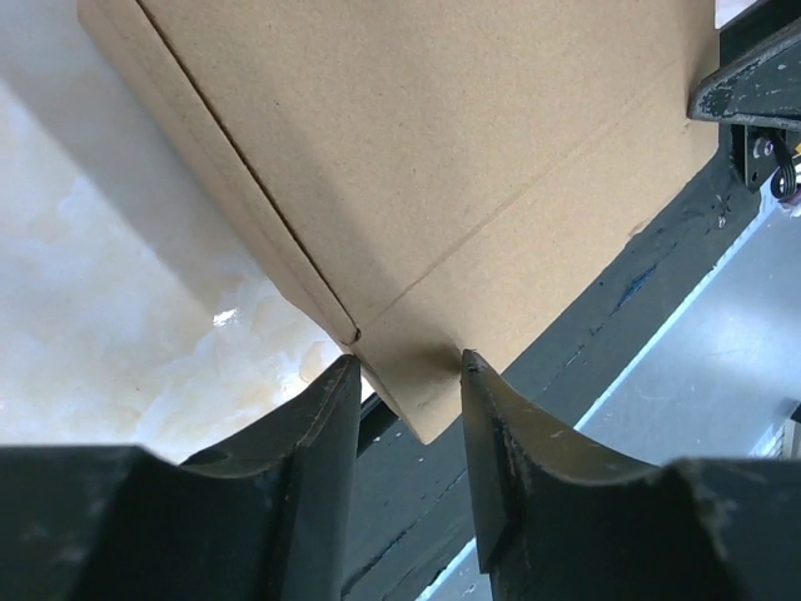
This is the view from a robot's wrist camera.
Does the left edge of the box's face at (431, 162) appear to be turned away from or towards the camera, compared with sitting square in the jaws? Towards the camera.
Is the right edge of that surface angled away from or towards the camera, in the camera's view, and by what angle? Away from the camera by 36°.
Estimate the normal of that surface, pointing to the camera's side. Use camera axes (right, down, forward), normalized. [0.54, 0.29, -0.79]
